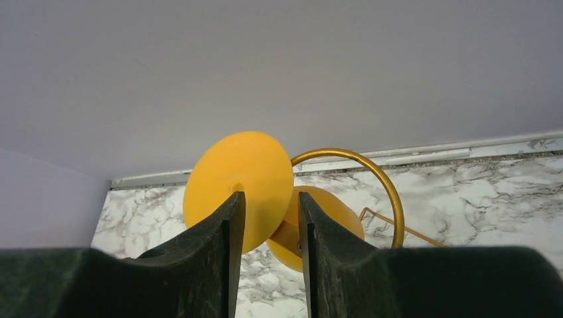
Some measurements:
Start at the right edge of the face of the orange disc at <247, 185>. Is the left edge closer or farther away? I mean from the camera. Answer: Farther away
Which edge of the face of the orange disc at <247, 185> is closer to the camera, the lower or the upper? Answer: Lower
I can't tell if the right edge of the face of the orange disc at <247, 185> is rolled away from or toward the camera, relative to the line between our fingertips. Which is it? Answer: Toward
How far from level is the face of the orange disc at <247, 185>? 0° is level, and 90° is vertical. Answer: 11°
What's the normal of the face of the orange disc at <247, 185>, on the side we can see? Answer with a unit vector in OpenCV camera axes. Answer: x=-0.31, y=-0.38, z=-0.87
